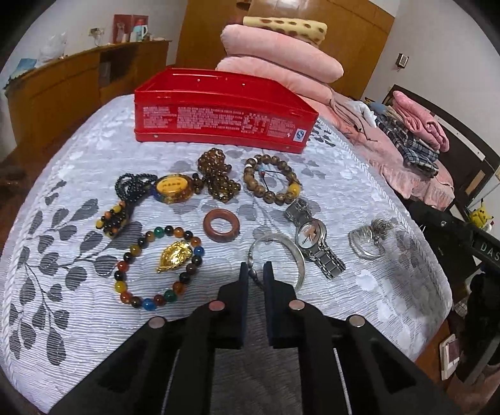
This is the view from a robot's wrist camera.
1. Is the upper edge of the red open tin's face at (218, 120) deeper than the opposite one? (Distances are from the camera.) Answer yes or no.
No
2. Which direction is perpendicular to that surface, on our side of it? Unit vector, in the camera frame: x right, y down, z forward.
x=0.18, y=0.72, z=-0.66
